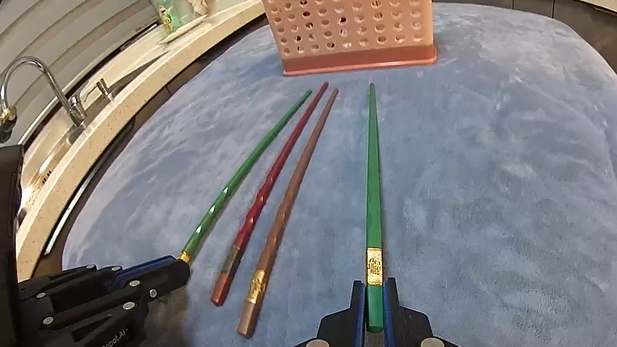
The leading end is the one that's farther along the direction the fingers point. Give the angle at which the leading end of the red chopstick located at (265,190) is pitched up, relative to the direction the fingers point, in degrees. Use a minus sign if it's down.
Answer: 41
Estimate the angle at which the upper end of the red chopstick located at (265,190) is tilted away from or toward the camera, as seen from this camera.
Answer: Away from the camera by 37°
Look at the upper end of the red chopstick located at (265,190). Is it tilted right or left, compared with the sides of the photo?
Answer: Right
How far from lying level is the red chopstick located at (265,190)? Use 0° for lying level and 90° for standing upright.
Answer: 1°
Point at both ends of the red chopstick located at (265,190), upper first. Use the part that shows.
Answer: (327,82) and (215,304)
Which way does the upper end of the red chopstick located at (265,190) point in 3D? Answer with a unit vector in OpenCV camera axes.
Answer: (0.32, -0.73, 0.60)
